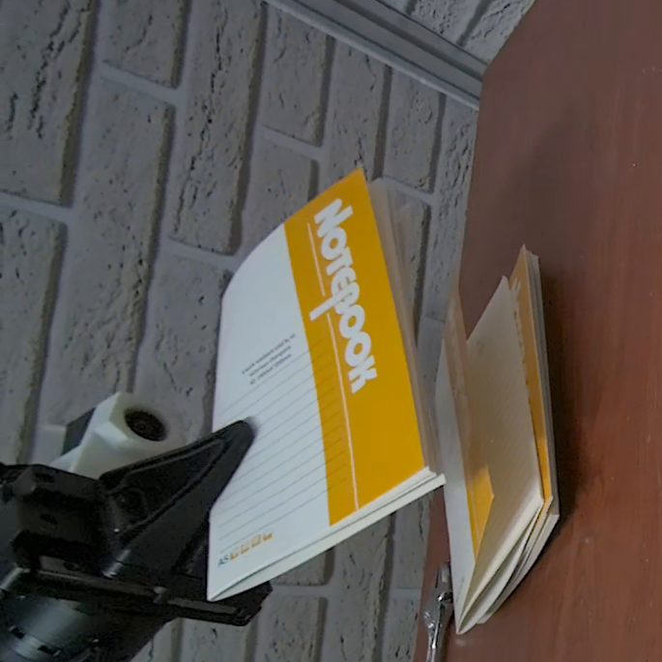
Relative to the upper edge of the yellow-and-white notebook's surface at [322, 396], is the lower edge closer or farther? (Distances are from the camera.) closer
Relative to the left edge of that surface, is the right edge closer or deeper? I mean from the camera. closer
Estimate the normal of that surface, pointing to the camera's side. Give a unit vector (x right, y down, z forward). [-0.83, -0.36, -0.42]
